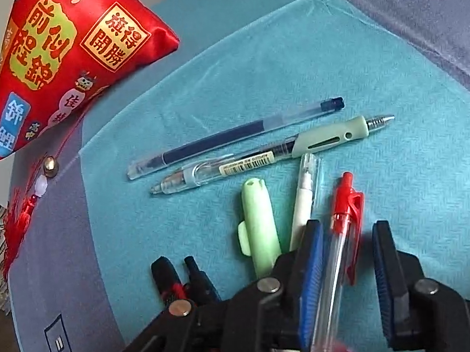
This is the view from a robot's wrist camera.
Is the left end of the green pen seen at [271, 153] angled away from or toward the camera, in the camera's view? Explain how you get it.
Ends: left [150, 191]; right [394, 118]
Axis, right to left (right, down, forward): [-0.90, 0.27, 0.34]
Result: Away from the camera.
